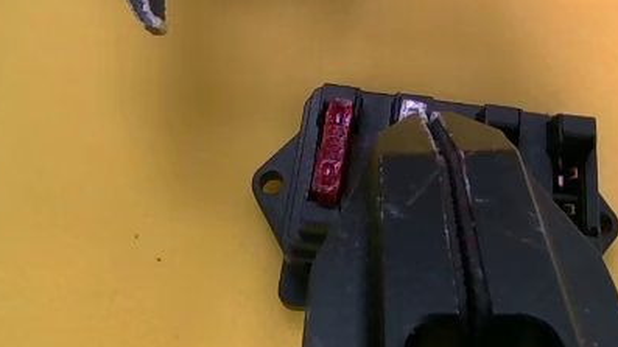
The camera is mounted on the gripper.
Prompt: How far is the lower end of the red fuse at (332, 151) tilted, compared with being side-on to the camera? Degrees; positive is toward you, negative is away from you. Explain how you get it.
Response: Ends: lower (322, 205); upper (342, 99)
Axis, upper to lower (right, down, forward): x=-0.19, y=0.94, z=-0.29
Result: 19

